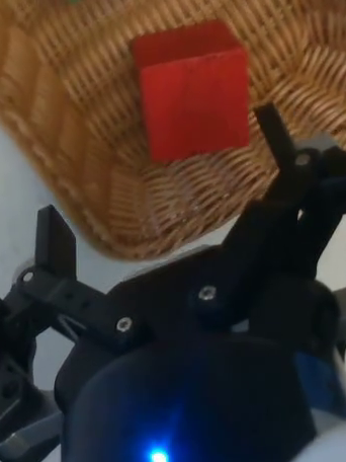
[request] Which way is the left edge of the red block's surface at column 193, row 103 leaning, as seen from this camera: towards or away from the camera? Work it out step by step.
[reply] Normal (right, down, forward): x=0.12, y=0.55, z=-0.83
Result: Towards.
